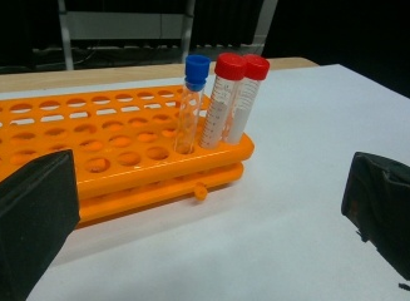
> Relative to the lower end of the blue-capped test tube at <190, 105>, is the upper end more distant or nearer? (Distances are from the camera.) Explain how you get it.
Ends: upper <199, 55>; lower <182, 153>
Axis, lower to upper (right, down, forward): x=0.18, y=-0.72, z=-0.67
Result: Nearer
